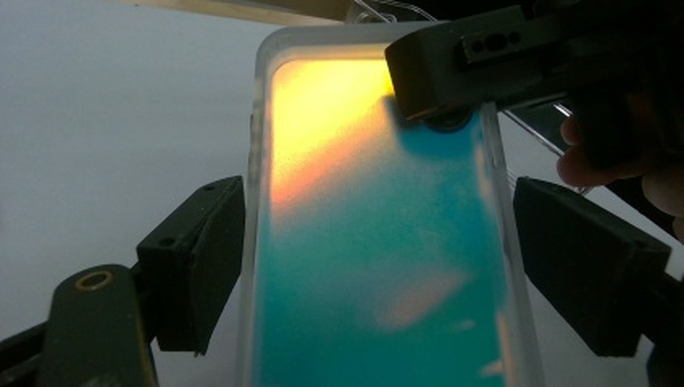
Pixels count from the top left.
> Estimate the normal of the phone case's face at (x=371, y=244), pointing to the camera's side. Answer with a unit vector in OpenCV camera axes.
x=-0.06, y=-0.31, z=-0.95
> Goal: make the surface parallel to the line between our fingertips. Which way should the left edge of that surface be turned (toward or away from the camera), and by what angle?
Turn it 4° toward the camera
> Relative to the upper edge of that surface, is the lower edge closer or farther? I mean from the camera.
Closer
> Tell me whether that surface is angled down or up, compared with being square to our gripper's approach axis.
Up
